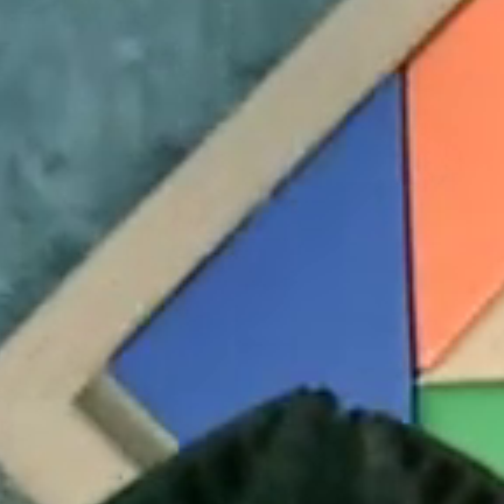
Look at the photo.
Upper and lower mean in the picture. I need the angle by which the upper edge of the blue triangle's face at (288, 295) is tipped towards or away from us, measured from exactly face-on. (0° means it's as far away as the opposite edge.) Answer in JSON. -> {"direction": "away", "degrees": 4}
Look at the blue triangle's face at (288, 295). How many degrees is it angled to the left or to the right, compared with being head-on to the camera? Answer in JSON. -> {"direction": "left", "degrees": 4}
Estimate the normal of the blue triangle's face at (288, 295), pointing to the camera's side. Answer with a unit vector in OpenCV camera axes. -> x=-0.10, y=-0.10, z=-0.99
